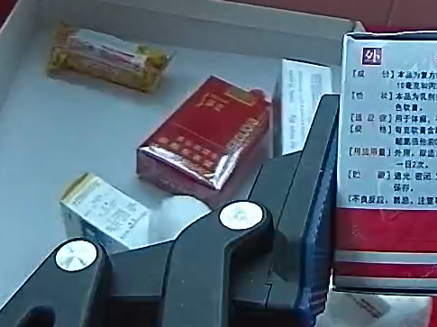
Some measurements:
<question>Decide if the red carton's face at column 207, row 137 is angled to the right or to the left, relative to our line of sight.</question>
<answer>to the right</answer>
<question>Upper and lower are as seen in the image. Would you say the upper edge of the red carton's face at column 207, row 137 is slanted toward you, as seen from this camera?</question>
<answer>no</answer>
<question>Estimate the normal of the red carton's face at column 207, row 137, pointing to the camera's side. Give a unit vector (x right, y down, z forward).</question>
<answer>(0.10, -0.70, -0.71)</answer>
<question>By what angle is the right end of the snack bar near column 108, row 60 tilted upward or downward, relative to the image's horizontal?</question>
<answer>downward by 15 degrees</answer>
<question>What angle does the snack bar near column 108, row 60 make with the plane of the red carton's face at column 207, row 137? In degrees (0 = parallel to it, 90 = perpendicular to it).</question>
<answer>2 degrees</answer>
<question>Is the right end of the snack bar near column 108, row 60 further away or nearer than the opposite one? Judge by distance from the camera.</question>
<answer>nearer</answer>
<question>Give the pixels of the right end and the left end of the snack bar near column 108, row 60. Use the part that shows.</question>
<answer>column 166, row 75 and column 50, row 44</answer>
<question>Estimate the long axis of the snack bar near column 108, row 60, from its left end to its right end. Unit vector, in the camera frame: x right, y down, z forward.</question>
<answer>(0.98, 0.19, -0.11)</answer>
